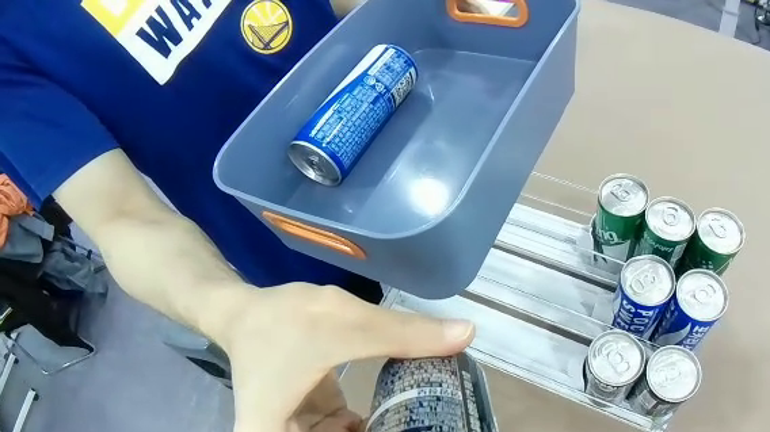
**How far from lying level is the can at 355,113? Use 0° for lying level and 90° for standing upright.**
2°.

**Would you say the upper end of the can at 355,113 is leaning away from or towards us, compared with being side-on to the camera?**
Away.

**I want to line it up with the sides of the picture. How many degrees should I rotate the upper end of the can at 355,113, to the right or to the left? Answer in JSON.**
{"turn": "left", "degrees": 39}

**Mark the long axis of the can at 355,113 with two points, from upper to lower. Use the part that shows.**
406,53 and 306,175

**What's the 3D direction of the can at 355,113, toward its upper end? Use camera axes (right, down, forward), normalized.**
x=0.51, y=-0.78, z=0.37

